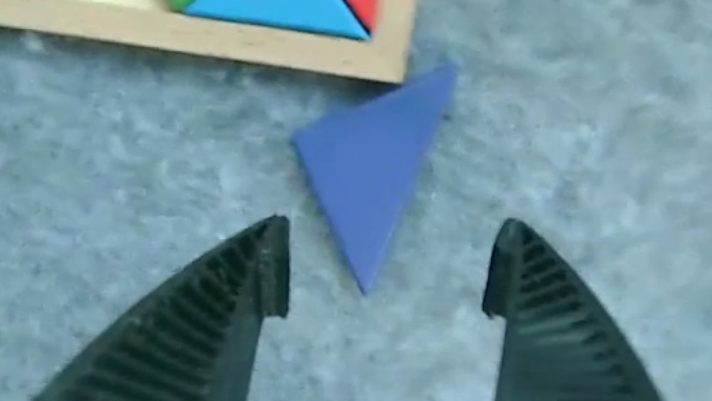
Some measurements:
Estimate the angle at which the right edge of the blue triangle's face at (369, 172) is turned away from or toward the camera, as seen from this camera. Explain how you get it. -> Normal (right, down, forward): [0.01, 0.25, -0.97]
Result: 2° away.
